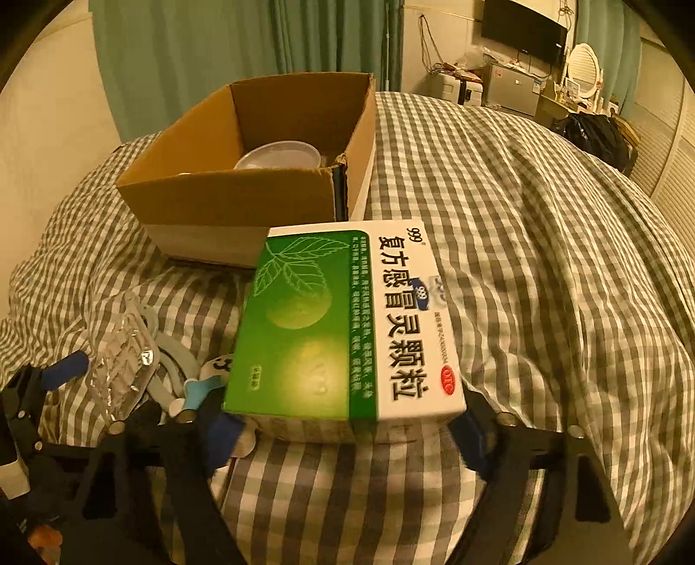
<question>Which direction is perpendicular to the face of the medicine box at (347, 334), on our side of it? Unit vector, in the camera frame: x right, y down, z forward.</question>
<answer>(-0.09, -0.63, -0.77)</answer>
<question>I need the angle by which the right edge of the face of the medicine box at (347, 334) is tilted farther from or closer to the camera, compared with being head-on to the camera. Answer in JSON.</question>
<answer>{"direction": "closer", "degrees": 6}</answer>
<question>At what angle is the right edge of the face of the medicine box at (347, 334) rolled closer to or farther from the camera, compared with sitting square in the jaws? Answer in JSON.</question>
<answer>{"direction": "closer", "degrees": 5}</answer>
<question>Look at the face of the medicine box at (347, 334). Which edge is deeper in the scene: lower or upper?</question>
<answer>The upper edge.</answer>
